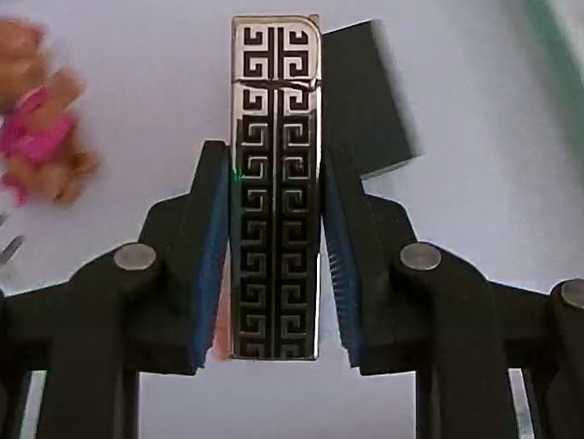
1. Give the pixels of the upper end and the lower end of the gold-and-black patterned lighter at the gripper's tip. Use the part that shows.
<276, 15> and <272, 359>
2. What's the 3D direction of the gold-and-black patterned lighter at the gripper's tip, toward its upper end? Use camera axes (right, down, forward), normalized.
[0.01, -0.98, -0.18]
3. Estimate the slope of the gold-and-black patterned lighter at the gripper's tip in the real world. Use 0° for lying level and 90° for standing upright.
15°
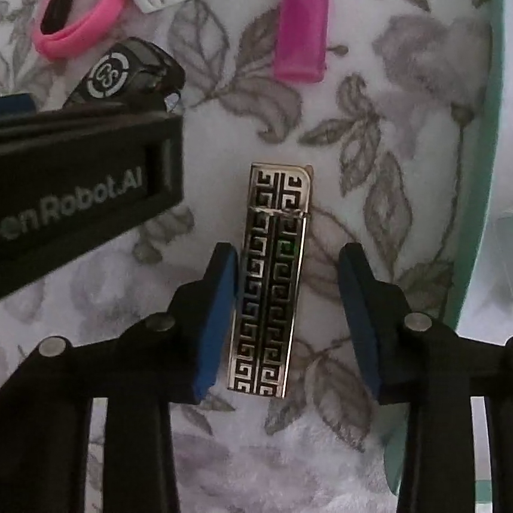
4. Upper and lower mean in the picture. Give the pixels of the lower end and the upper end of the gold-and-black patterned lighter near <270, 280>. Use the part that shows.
<255, 396> and <284, 163>
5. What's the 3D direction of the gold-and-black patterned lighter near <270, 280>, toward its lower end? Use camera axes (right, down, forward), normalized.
[-0.12, 0.99, 0.11]
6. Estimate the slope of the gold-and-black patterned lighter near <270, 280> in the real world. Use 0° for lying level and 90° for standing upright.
1°
